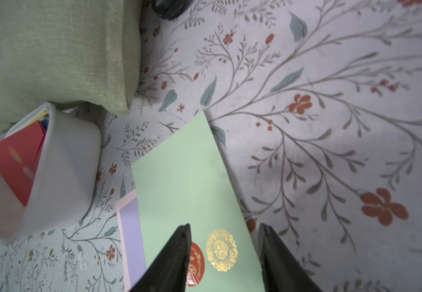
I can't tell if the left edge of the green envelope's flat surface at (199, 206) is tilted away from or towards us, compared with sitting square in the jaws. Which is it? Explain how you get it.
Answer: Normal (right, down, forward): [-0.53, -0.22, -0.82]
Line between the fingertips: [1.00, 0.01, -0.08]
Result: Away
